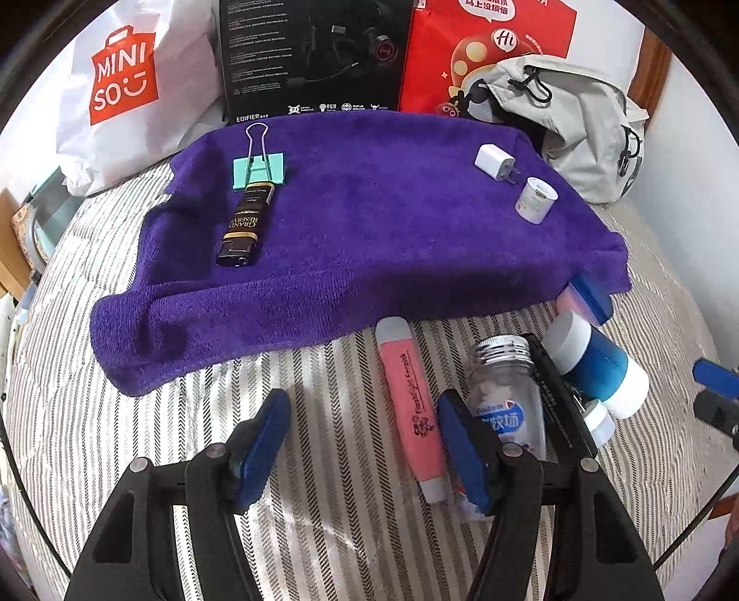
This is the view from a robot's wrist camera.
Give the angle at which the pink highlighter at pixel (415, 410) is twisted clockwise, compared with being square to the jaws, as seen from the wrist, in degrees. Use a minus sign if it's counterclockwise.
-16
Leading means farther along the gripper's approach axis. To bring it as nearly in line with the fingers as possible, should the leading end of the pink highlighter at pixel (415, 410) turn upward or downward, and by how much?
turn it down by 46°
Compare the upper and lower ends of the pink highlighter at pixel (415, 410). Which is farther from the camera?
upper
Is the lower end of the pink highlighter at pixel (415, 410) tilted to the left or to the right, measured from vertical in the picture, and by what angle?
right by 14°
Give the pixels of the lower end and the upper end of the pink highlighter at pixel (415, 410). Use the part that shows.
(437, 503) and (390, 316)
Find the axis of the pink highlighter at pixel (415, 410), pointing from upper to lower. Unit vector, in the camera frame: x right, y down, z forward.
(0.20, 0.83, -0.52)
